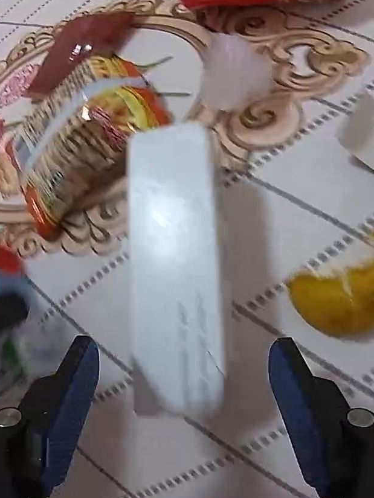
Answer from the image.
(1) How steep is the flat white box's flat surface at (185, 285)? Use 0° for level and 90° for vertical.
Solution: 5°
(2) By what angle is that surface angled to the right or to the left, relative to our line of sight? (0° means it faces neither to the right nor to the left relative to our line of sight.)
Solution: 15° left
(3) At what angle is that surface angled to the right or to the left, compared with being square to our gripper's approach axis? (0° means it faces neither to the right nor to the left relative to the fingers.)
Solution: 18° left
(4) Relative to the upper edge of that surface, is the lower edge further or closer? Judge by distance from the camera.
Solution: closer
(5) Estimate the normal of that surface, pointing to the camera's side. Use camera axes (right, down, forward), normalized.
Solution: x=-0.26, y=-0.24, z=-0.94
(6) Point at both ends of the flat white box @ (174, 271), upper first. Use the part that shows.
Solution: (168, 123) and (182, 419)
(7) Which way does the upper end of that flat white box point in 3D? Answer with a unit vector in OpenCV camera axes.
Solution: x=-0.05, y=-0.96, z=0.27
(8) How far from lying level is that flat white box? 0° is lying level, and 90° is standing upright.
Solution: 1°
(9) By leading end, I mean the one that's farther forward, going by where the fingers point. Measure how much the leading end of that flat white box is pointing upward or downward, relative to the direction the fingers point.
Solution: 60° up
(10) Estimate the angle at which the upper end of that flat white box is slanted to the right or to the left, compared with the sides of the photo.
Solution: 3° left
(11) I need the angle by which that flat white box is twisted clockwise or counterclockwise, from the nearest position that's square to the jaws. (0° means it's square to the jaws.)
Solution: 3° CCW
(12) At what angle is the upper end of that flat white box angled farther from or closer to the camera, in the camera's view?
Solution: 14° farther
